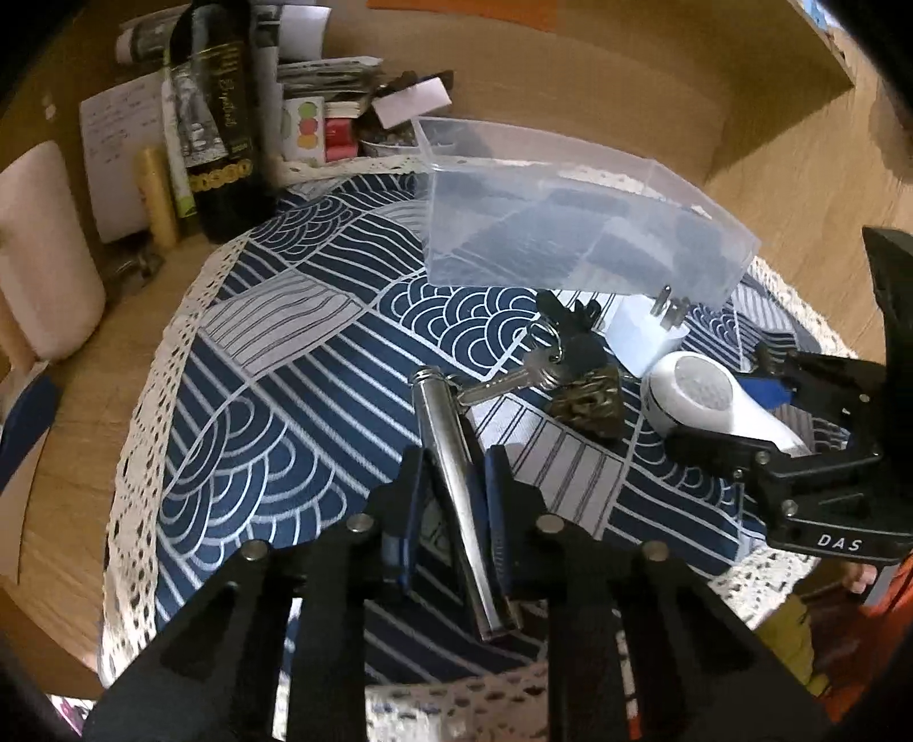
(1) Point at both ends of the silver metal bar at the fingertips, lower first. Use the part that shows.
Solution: 498,638 and 427,365
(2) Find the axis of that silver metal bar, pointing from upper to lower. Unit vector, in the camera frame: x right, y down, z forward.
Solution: x=0.22, y=0.71, z=-0.66
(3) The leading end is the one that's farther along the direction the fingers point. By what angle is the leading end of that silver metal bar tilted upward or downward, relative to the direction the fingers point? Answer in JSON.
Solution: {"direction": "up", "degrees": 31}
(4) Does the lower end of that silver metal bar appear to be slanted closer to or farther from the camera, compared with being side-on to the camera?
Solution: closer
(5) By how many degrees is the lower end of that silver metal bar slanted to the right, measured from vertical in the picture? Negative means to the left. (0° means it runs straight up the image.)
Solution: 15
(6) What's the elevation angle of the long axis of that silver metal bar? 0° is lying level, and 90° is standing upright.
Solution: 3°
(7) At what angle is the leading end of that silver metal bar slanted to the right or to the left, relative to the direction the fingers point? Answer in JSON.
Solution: {"direction": "left", "degrees": 15}
